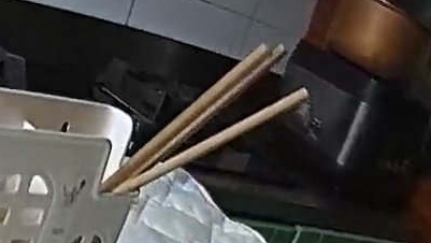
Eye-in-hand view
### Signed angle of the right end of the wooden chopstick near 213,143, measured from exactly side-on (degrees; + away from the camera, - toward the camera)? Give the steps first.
Ends: right 308,93; left 117,193
Axis, left to right (right, down, forward): [0.88, -0.47, -0.03]
Result: -3

